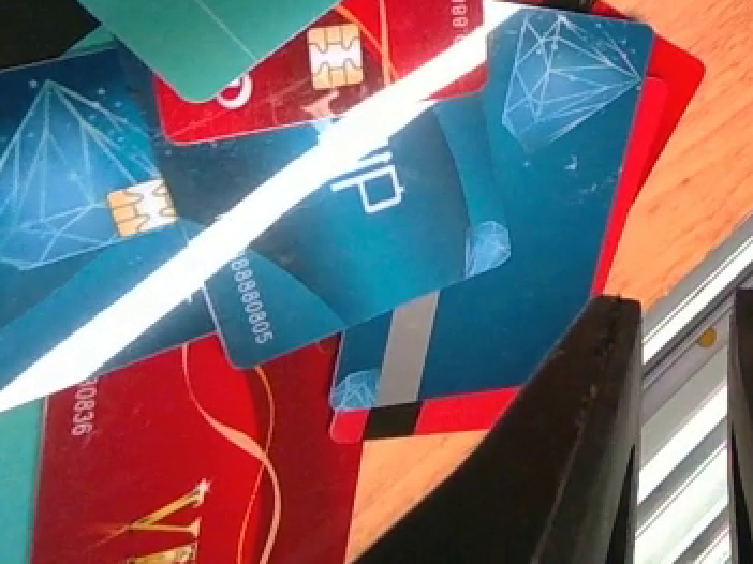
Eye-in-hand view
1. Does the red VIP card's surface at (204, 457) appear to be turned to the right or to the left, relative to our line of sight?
Right.
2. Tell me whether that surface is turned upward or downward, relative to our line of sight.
Down.
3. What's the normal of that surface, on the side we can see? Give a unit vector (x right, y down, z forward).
(0.27, 0.51, -0.82)
